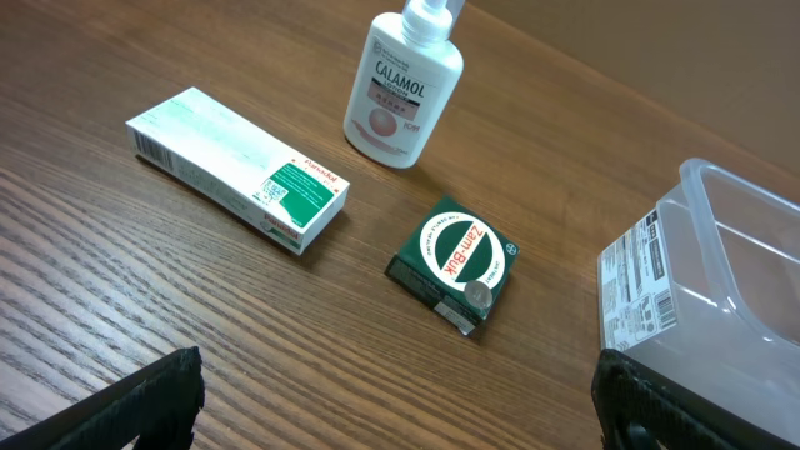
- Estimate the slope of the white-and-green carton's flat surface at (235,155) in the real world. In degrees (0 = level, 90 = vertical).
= 2 deg
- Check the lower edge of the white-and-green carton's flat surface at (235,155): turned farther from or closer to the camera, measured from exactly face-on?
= closer to the camera
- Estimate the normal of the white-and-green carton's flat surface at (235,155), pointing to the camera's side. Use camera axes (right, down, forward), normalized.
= x=0.28, y=-0.58, z=-0.76
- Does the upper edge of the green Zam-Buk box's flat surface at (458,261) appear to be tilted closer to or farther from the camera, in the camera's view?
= farther from the camera
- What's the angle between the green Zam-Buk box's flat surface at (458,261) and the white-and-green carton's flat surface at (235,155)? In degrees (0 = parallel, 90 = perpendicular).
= 4 deg
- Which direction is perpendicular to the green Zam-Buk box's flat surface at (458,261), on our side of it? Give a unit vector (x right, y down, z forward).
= x=0.27, y=-0.53, z=-0.81
